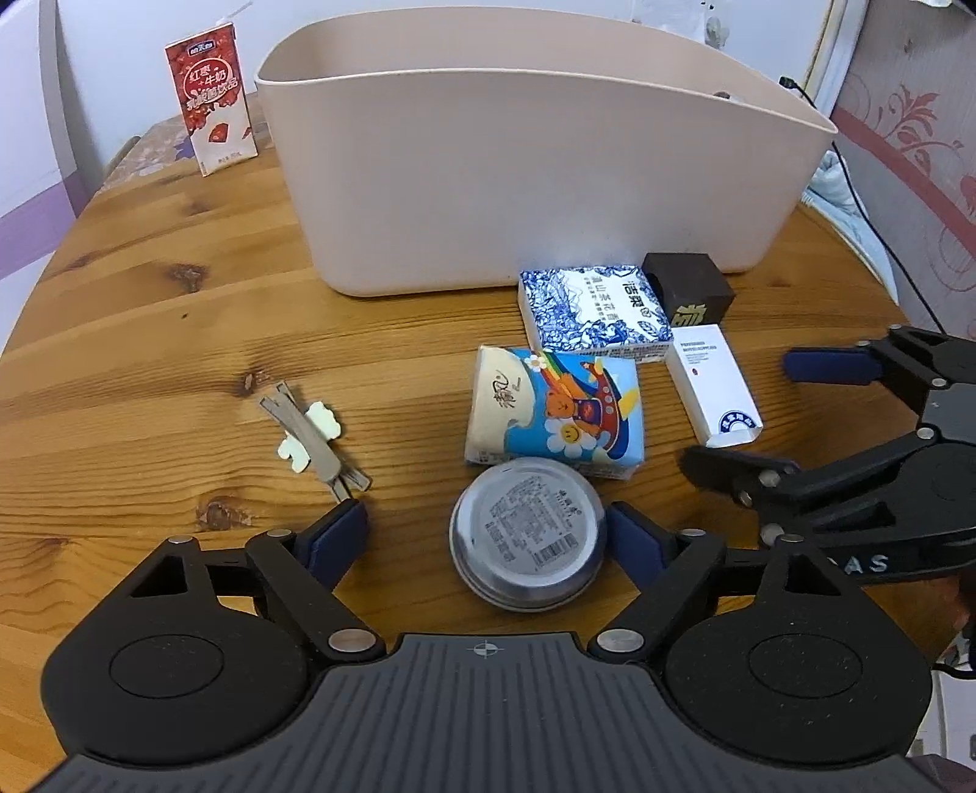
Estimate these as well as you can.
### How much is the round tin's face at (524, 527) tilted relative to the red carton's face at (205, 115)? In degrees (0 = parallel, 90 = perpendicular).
86°.

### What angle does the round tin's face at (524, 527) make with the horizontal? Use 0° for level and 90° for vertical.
5°.

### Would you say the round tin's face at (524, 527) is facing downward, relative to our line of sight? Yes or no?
No.

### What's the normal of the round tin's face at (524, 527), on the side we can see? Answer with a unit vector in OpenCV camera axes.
(0.06, -0.48, -0.88)

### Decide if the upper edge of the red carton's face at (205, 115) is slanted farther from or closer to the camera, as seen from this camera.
Closer.

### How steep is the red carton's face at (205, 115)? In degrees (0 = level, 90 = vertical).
90°.

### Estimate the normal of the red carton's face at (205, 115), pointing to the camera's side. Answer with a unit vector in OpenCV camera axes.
(0.52, 0.73, -0.44)

